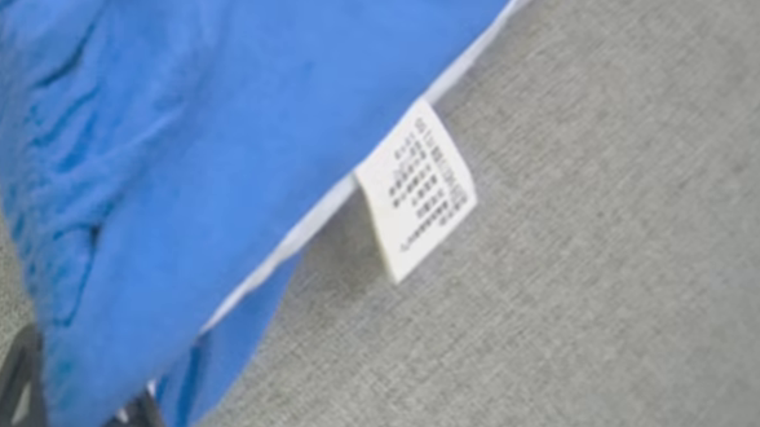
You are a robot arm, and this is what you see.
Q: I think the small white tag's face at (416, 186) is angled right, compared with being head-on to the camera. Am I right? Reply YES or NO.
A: YES
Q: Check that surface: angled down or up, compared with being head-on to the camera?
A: Up
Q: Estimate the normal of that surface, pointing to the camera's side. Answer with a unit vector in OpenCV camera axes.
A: [0.74, -0.11, -0.66]
